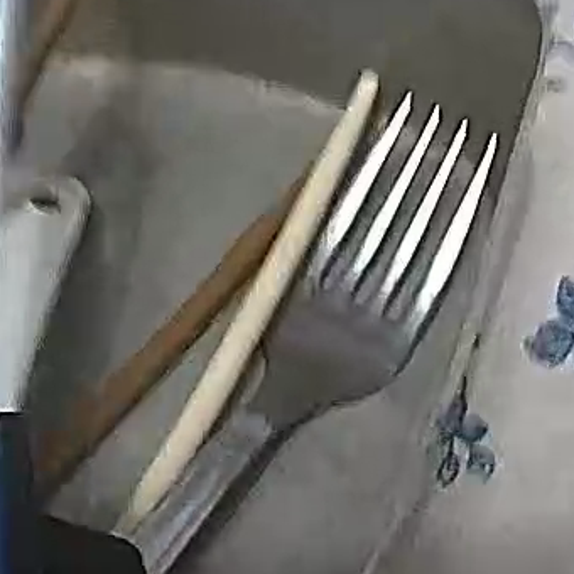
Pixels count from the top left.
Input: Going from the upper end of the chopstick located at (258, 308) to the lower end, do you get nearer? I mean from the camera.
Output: Yes.
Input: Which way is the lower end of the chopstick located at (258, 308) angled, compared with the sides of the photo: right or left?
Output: Left.
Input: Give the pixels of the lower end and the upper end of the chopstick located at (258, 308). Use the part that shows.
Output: (129, 536) and (374, 73)
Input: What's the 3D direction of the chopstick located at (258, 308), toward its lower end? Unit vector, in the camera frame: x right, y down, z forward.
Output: (-0.39, 0.76, -0.51)
